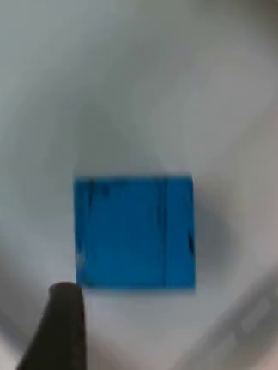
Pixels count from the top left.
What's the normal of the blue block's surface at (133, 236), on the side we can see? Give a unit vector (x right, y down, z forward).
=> [0.05, -0.12, -0.99]
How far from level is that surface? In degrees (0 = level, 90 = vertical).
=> 10°
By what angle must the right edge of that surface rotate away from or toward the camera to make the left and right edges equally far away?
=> Turn it 2° toward the camera
